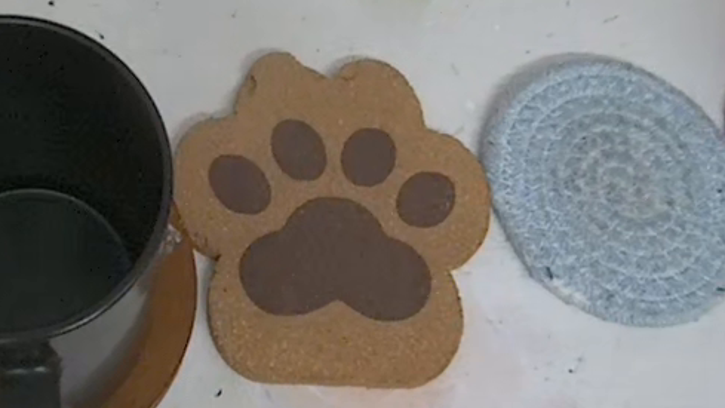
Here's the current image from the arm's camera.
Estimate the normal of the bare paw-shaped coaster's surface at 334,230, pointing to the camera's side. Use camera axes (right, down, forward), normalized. x=0.24, y=-0.40, z=-0.88
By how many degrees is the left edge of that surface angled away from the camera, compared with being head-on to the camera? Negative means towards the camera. -13
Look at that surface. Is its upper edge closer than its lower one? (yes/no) No.
